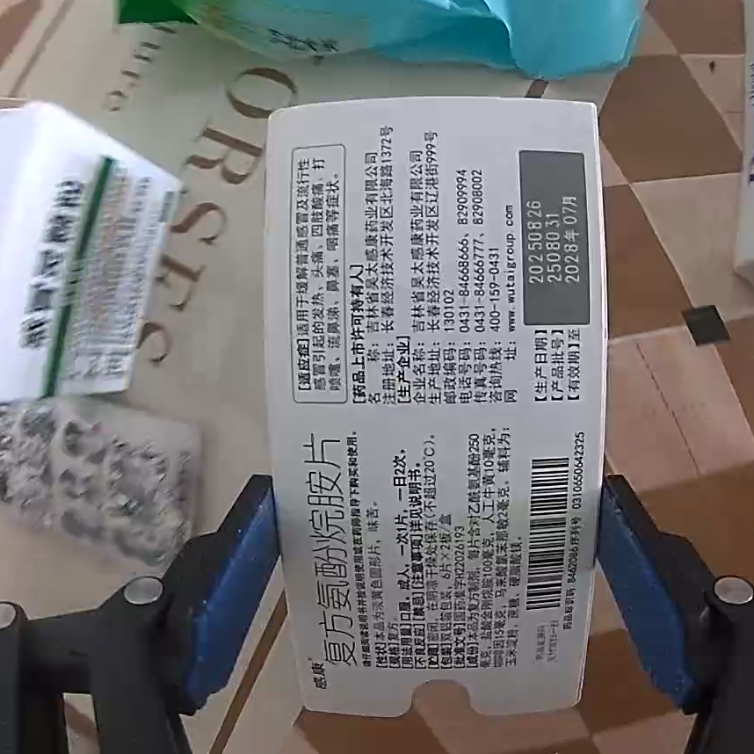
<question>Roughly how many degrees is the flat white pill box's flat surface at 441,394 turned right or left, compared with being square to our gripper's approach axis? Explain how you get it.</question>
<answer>Normal (right, down, forward): (-0.04, 0.06, -1.00)
Fingers: (0.10, -0.33, 0.94)
Result: right by 4 deg</answer>
